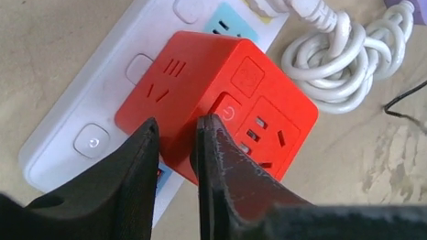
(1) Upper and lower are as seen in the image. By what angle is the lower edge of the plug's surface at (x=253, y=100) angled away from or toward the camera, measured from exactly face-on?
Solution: 9 degrees away from the camera
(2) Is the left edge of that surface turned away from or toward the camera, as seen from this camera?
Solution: Toward the camera
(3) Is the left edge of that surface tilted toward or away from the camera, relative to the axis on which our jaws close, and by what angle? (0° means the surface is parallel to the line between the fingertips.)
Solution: 27 degrees toward the camera
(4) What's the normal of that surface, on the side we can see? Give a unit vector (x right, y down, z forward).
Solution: (0.49, 0.18, -0.86)
